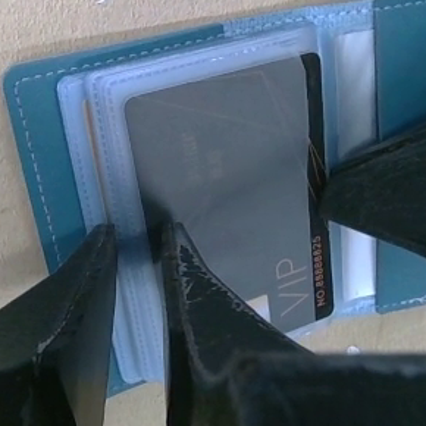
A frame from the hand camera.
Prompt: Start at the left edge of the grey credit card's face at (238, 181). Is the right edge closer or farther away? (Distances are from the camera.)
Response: farther away

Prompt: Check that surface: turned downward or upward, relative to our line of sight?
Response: downward

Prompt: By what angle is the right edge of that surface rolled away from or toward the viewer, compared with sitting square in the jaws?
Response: away from the viewer by 15°

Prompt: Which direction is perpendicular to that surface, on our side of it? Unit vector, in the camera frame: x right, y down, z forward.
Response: x=0.33, y=0.39, z=-0.86

